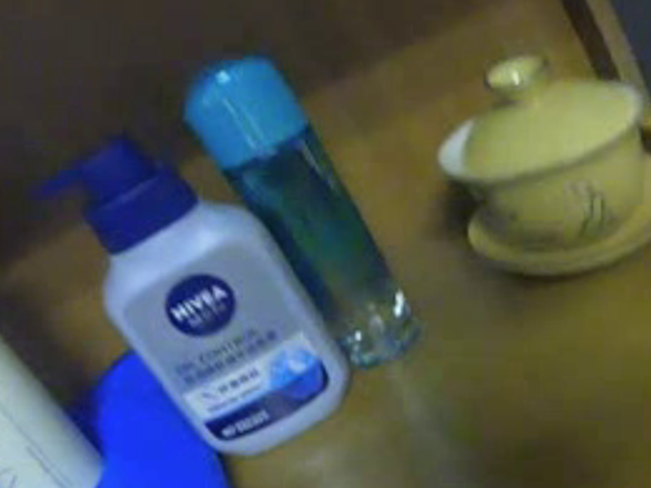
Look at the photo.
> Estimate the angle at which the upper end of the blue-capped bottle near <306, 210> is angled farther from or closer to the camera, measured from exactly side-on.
18° closer
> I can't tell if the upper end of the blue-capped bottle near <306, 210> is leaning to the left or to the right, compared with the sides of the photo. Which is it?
Left
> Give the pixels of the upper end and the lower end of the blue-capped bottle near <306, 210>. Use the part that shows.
<213, 66> and <392, 358>
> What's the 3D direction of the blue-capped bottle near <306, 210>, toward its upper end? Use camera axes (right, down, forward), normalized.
[-0.43, -0.84, -0.34]
